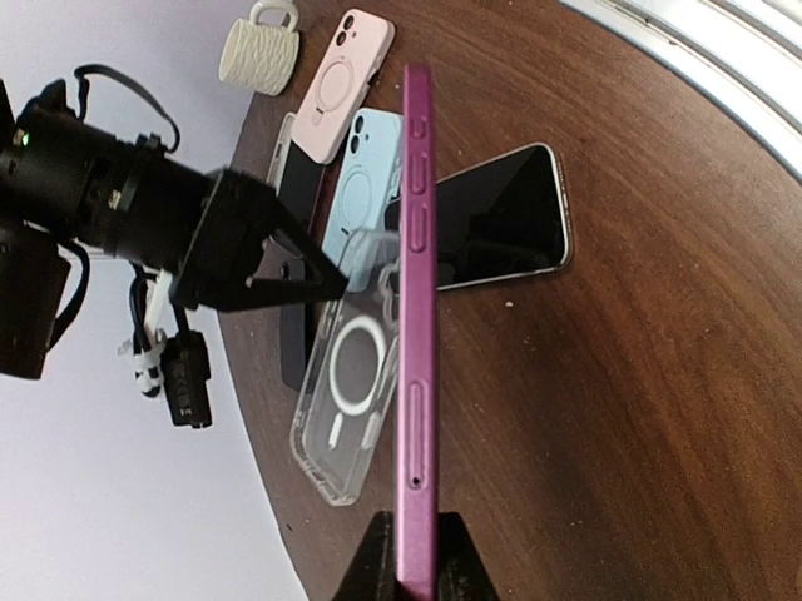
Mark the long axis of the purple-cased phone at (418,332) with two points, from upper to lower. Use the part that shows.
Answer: (417,65) and (418,600)
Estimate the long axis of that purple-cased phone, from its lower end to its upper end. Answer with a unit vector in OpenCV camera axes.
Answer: x=0.01, y=-0.95, z=0.31
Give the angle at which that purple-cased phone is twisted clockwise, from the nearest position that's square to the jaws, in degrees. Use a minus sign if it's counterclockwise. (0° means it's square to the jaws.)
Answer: 0
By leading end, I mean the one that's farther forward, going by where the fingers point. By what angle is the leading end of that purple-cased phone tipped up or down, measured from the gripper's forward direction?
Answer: up by 49°
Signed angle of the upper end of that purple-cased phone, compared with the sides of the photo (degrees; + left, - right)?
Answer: 0
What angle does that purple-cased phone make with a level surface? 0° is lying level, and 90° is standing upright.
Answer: 12°
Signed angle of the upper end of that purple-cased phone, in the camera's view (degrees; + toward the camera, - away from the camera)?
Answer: -21
